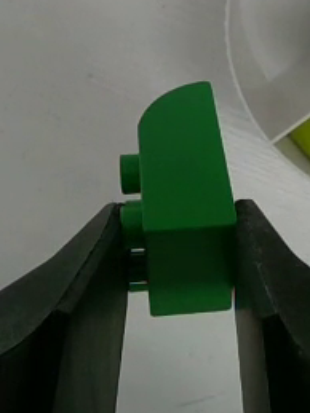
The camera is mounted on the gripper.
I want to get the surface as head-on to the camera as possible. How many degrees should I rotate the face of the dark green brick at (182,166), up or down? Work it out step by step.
Normal (right, down, forward): (-0.04, -0.57, -0.82)
Result: Turn it 38 deg down
